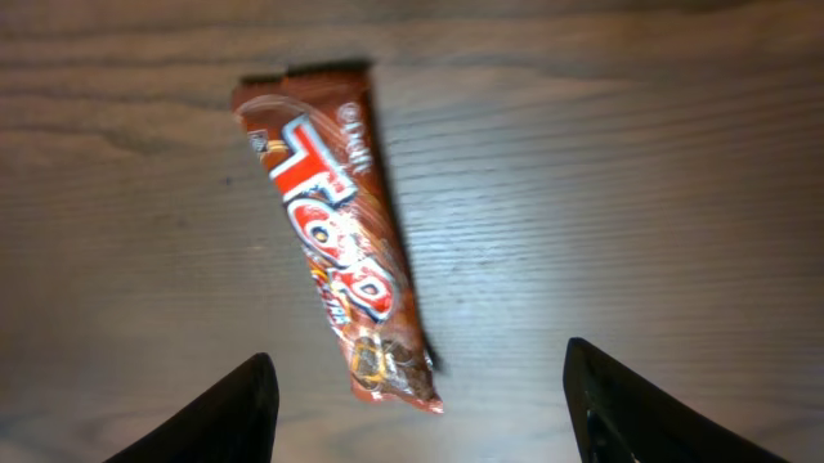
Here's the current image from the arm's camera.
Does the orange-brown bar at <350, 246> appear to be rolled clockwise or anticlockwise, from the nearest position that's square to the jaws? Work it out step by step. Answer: Ends: lower <410, 425>; upper <291, 67>
Axis, upper to lower (right, down, forward): x=0.21, y=0.85, z=0.48
Fingers: x=0.00, y=-0.42, z=0.91
Result: anticlockwise
